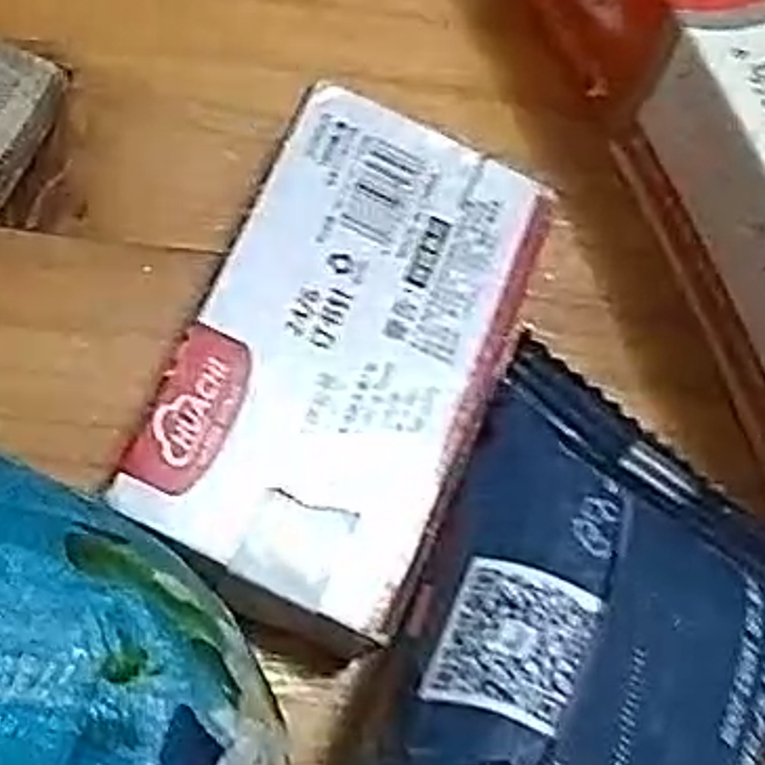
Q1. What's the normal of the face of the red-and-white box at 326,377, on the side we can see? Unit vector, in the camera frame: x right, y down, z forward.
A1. (0.25, -0.34, -0.91)

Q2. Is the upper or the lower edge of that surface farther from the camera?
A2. upper

